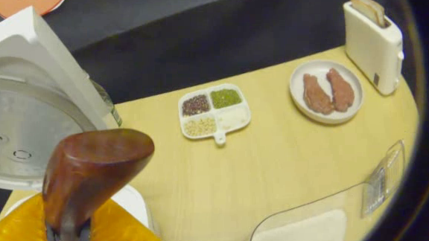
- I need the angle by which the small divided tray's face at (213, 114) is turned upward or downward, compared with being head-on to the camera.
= 44° upward.
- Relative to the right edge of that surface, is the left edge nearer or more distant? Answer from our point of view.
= More distant.
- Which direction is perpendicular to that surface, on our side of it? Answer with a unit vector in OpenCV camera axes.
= (-0.14, -0.66, -0.74)
